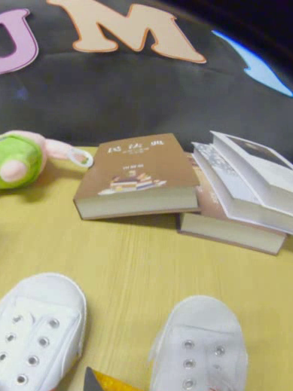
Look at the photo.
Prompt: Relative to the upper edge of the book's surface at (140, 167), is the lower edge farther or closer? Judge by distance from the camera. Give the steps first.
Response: Normal (right, down, forward): [-0.18, -0.85, -0.49]
Result: Closer

